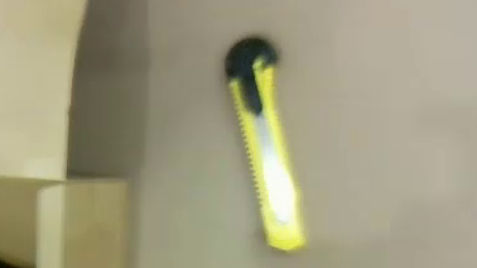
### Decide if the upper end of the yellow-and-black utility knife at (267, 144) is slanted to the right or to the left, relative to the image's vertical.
to the left

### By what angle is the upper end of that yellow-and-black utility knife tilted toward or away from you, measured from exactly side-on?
away from me by 3 deg

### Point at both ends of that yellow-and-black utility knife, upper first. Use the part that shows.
(242, 38) and (286, 251)

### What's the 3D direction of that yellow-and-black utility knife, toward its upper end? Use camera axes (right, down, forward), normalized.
[-0.20, -0.97, 0.09]

